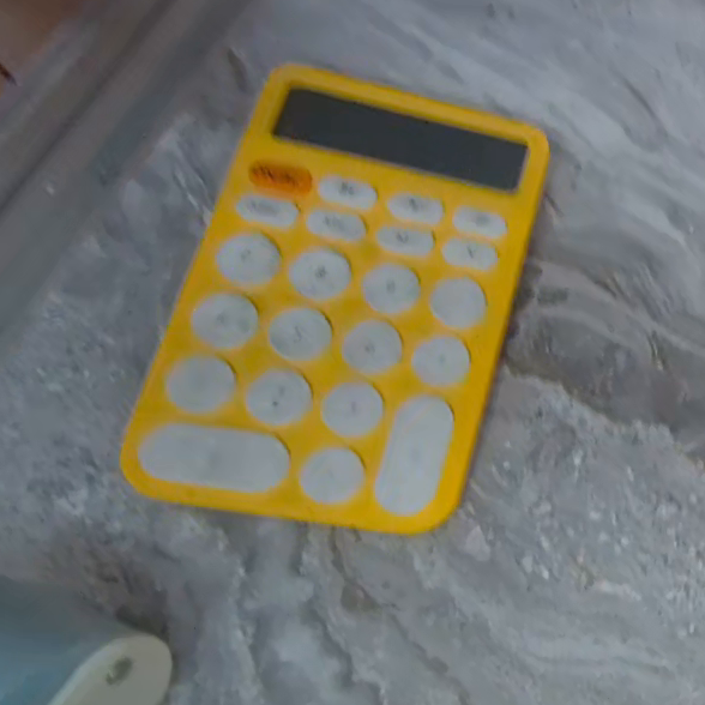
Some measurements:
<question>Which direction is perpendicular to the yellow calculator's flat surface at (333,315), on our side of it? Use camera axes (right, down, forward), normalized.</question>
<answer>x=-0.30, y=-0.37, z=-0.88</answer>
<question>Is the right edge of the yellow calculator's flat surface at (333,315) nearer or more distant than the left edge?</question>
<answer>Nearer</answer>
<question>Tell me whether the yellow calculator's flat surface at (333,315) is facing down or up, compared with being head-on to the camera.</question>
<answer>Up</answer>
